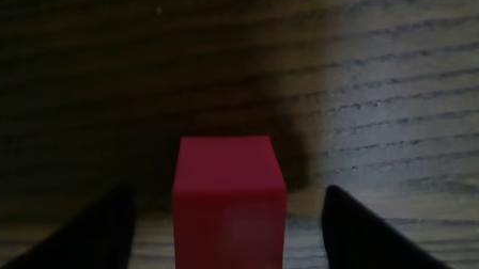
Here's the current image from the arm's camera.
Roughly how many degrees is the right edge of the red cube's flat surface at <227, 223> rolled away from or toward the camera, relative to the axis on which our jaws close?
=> 5 degrees away
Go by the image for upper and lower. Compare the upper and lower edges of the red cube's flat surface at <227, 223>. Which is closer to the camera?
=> Upper
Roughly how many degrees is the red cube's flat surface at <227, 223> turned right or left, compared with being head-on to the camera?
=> 5 degrees right
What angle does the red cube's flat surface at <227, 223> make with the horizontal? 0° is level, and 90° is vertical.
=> 2 degrees
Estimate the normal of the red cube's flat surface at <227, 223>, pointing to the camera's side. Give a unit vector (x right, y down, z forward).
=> [0.10, 0.39, -0.92]
